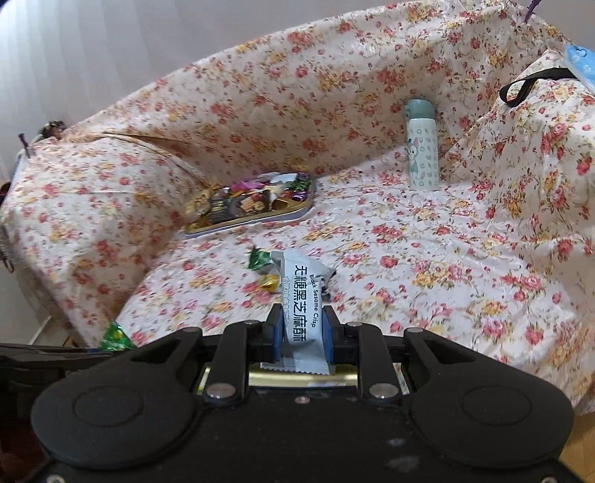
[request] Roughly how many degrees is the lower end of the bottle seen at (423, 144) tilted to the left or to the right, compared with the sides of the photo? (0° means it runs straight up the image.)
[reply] right by 3 degrees
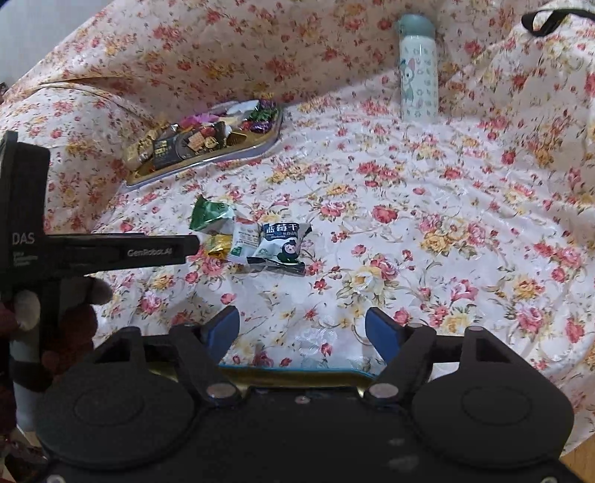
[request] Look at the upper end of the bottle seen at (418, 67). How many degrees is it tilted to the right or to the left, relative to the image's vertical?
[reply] left by 1 degree
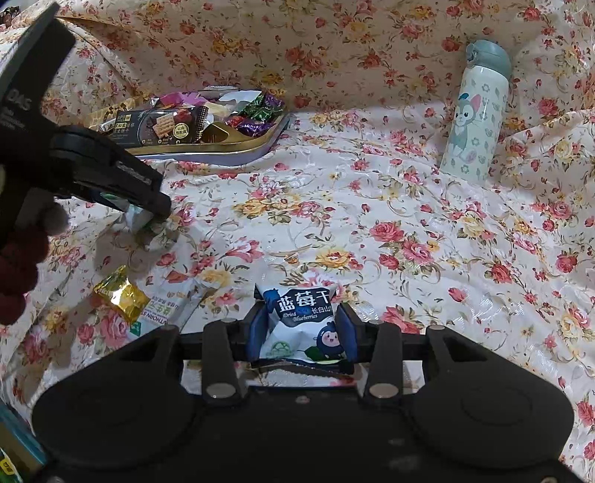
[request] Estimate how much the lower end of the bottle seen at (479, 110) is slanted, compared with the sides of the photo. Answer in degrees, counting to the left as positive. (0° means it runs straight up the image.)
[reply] 11
